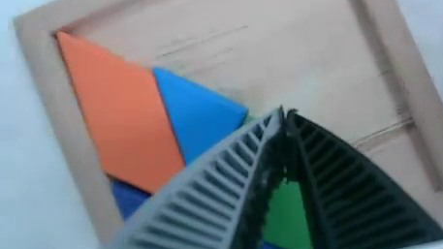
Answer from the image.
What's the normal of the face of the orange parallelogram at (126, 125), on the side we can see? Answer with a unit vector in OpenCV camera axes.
[-0.19, 0.09, -0.98]
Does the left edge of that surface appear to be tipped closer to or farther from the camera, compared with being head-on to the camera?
Farther from the camera.
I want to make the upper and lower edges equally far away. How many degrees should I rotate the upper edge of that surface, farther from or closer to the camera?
Turn it 5° farther from the camera.
